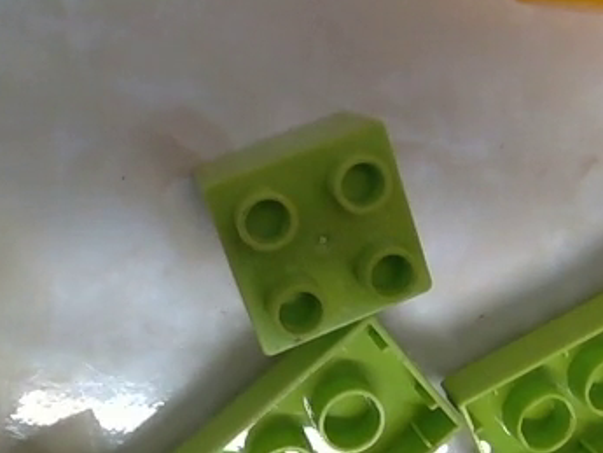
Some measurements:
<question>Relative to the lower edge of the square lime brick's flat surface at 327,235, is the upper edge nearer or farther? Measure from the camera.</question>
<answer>Nearer.</answer>
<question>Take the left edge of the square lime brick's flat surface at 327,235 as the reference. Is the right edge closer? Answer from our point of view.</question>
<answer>Nope.</answer>
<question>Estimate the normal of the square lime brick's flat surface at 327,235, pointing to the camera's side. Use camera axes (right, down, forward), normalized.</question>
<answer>x=0.18, y=0.24, z=-0.95</answer>
